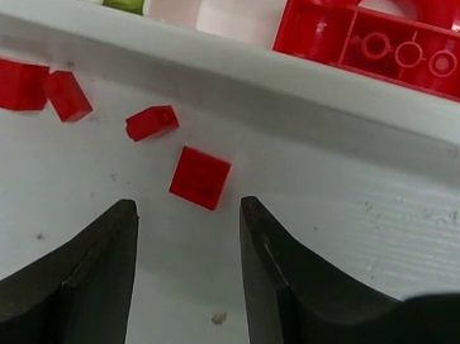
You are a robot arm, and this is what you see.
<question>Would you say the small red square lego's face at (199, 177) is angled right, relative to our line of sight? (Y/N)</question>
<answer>N</answer>
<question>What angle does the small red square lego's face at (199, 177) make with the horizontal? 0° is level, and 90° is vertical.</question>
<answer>3 deg</answer>
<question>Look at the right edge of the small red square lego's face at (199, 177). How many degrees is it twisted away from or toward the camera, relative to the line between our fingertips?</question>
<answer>Toward by 18 deg</answer>
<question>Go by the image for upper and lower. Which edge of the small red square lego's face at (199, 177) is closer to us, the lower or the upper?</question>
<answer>Upper</answer>
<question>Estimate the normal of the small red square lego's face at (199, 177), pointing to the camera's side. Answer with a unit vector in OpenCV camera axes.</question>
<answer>x=-0.26, y=0.14, z=-0.95</answer>
